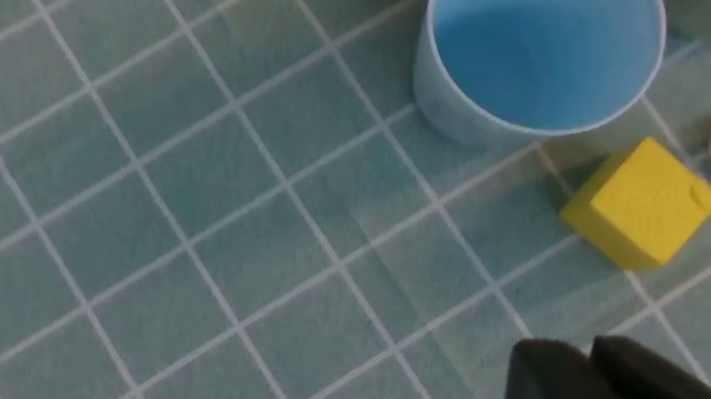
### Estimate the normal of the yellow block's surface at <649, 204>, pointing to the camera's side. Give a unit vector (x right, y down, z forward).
x=0.11, y=-0.16, z=-0.98

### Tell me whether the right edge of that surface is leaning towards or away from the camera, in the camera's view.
away

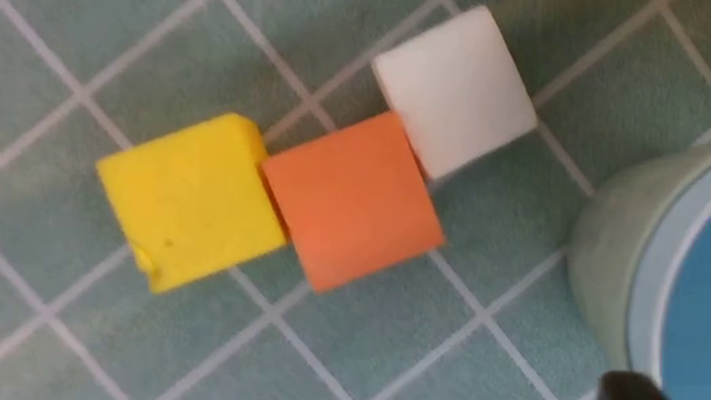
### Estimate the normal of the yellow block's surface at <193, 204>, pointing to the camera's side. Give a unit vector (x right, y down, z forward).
x=0.00, y=0.03, z=-1.00

